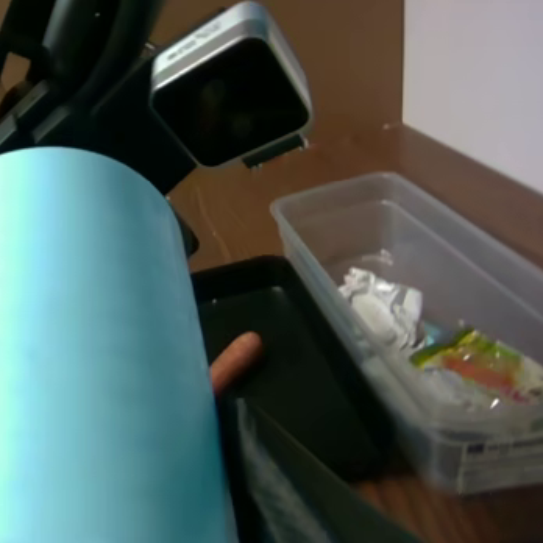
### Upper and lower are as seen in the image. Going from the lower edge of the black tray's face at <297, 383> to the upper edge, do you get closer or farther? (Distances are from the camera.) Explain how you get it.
Normal (right, down, forward): x=-0.10, y=-0.80, z=-0.60
Result: farther

